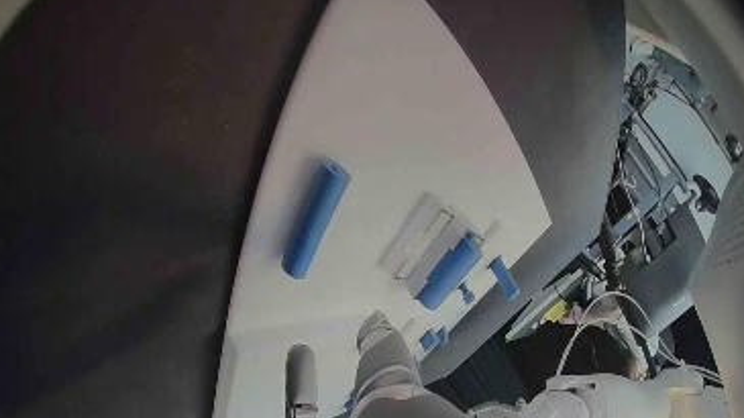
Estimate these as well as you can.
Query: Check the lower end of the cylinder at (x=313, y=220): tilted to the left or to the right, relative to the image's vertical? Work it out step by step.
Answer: Ends: lower (x=291, y=276); upper (x=338, y=163)
Result: Left.
